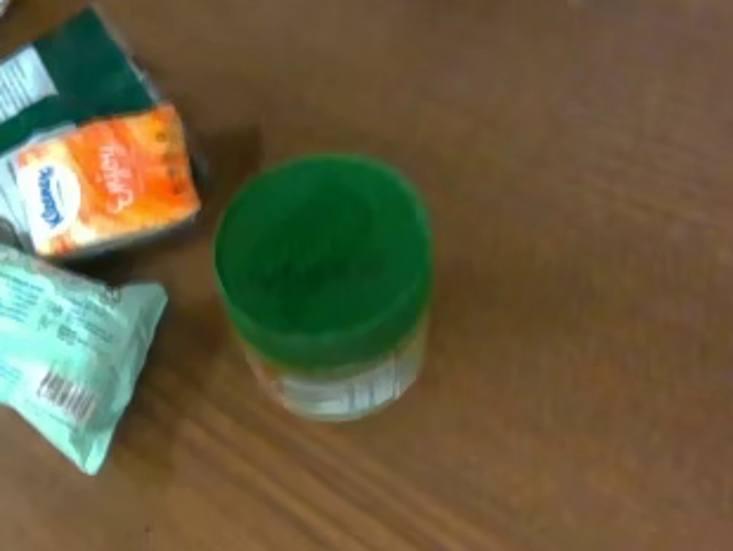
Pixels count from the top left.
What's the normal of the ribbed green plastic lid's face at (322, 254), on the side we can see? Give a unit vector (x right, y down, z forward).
(-0.03, -0.45, -0.89)
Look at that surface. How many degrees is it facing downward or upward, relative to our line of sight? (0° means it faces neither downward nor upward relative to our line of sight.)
29 degrees up
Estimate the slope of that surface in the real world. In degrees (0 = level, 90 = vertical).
1 degree
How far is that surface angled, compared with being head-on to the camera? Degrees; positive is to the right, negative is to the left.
-5
